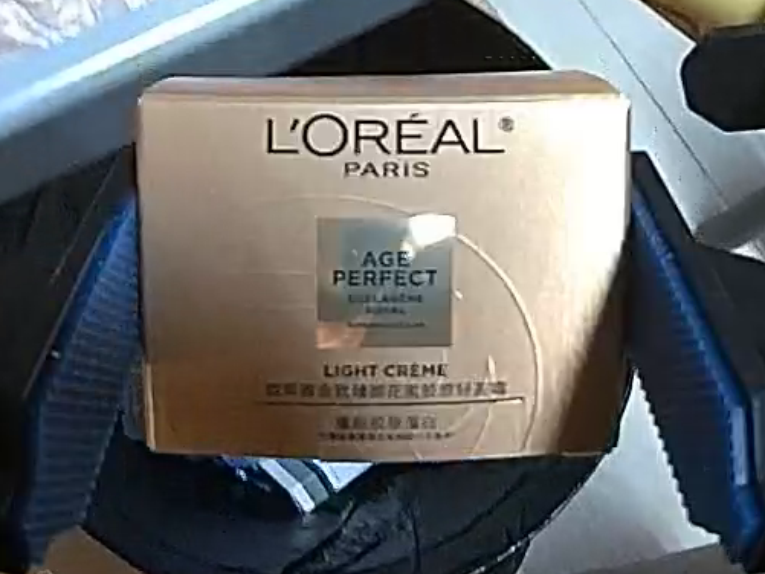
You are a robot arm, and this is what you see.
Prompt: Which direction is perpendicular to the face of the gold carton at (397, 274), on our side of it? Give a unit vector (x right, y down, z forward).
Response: x=0.03, y=0.10, z=-0.99

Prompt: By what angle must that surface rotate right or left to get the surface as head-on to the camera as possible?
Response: Turn it left by 3 deg.

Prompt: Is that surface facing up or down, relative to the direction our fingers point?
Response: Up.

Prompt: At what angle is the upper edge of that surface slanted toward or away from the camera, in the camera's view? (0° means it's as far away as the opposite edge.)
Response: Toward the camera by 5 deg.

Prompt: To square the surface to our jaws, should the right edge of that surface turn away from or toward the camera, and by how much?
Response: Turn it toward the camera by 1 deg.

